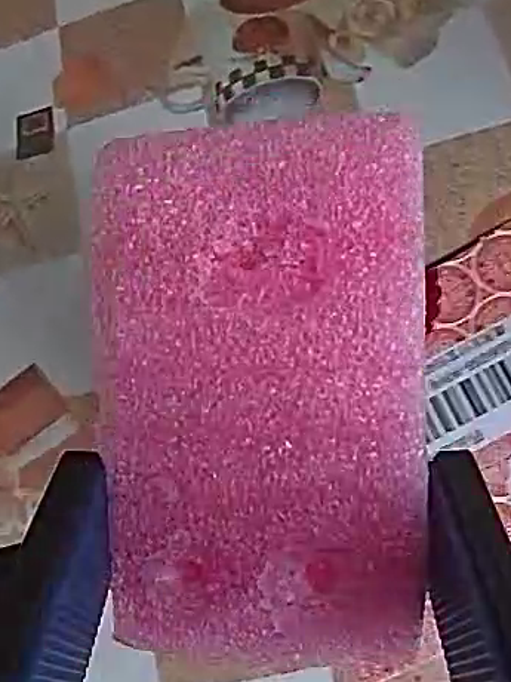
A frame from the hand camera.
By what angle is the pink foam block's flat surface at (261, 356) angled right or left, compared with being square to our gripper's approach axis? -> left by 12°
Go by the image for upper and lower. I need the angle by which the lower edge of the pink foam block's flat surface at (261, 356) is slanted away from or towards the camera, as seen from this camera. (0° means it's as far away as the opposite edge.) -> away by 1°
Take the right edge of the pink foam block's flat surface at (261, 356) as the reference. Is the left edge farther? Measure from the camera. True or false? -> true
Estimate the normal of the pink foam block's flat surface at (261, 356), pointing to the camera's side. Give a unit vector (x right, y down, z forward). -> (-0.20, 0.01, -0.98)
